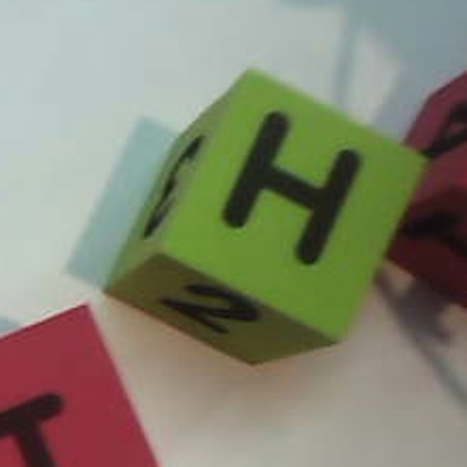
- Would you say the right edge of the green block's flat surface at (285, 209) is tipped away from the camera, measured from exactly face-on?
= Yes
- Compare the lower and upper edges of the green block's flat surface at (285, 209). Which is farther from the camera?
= Upper
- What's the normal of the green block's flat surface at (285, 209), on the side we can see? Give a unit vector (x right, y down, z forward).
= x=0.38, y=-0.24, z=-0.89
